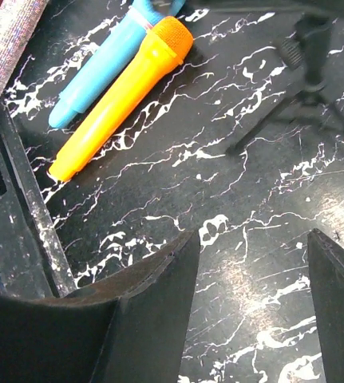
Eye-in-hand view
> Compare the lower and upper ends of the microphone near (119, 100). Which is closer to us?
Upper.
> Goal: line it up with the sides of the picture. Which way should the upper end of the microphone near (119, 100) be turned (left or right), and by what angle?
Turn it 40 degrees left.
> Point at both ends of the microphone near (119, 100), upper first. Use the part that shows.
(183, 25) and (55, 177)
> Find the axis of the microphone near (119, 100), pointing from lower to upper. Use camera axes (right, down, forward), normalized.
(0.63, -0.71, -0.30)
